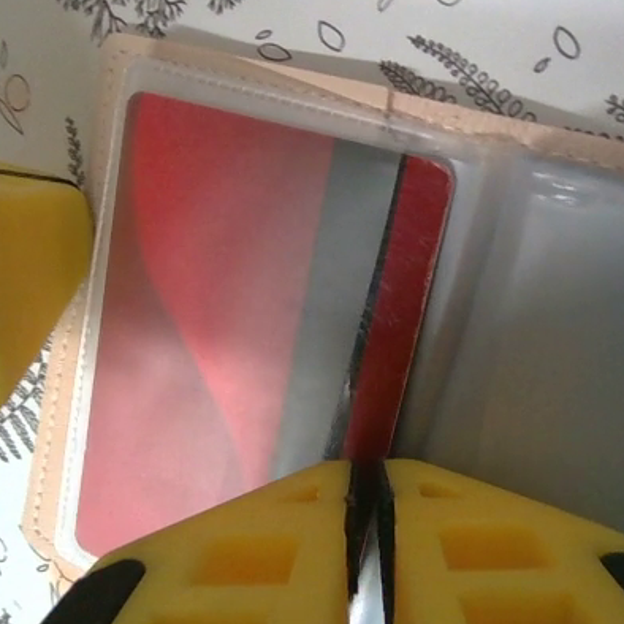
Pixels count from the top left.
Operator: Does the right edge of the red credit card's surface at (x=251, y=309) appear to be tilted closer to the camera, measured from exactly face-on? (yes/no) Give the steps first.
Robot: Normal (right, down, forward): (-0.49, 0.19, -0.85)
Result: Yes
